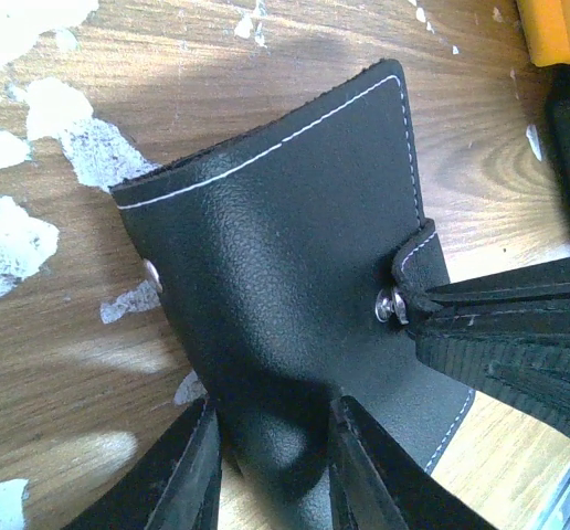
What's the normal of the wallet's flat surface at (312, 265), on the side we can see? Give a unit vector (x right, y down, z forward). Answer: (0.67, 0.11, -0.73)
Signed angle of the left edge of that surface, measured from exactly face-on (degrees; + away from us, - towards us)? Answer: -46
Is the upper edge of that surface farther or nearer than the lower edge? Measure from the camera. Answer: nearer
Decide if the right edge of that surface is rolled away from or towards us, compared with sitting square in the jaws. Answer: away from us
